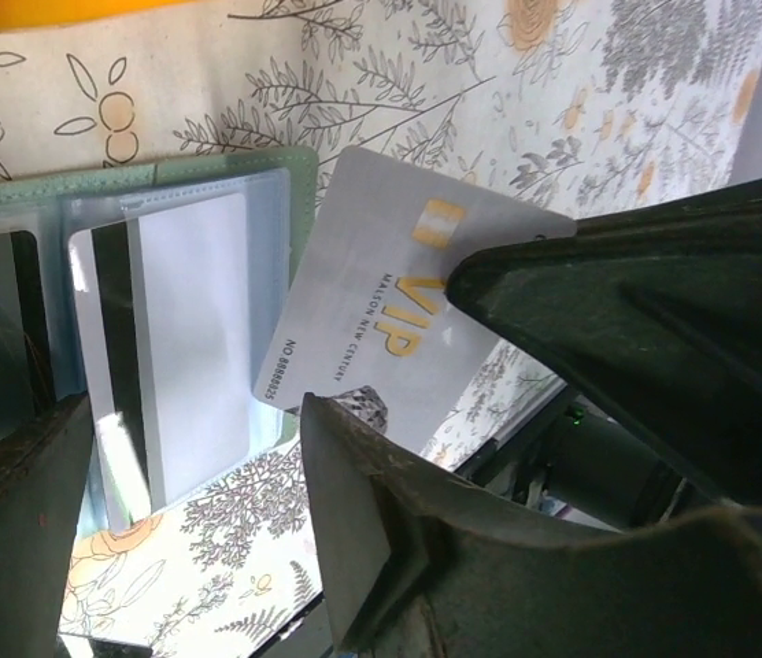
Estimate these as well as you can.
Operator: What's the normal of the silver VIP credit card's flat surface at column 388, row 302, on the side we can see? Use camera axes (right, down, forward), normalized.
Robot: x=-0.10, y=0.56, z=-0.82
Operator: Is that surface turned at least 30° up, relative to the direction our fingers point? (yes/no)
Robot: no
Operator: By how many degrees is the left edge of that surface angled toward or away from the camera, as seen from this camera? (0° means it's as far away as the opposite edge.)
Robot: 6° away
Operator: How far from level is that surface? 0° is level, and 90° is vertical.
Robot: 58°
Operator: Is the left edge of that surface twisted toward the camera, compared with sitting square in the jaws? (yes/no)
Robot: no
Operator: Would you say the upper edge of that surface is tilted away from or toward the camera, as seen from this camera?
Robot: toward
